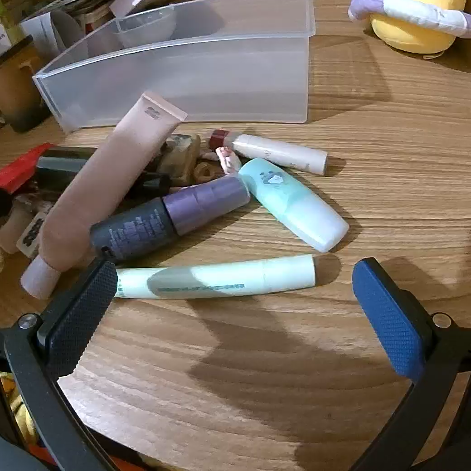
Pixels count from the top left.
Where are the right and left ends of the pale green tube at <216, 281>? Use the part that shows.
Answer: <318, 269> and <114, 285>
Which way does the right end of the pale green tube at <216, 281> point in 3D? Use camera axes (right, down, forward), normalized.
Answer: x=0.98, y=-0.12, z=-0.13
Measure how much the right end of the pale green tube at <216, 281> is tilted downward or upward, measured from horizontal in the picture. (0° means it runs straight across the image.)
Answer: upward by 4 degrees
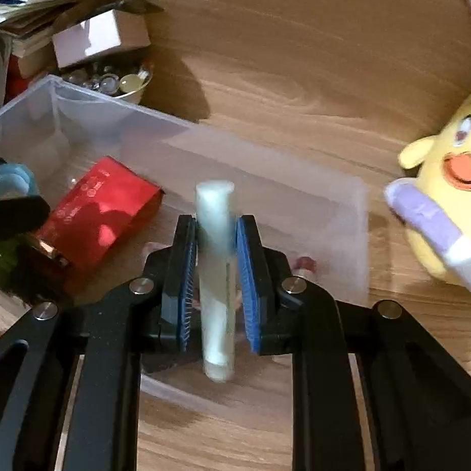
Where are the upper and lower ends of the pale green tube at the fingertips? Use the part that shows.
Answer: <215, 180> and <221, 382>
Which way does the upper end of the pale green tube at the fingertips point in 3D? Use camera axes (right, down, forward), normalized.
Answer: x=-0.01, y=-0.91, z=-0.42
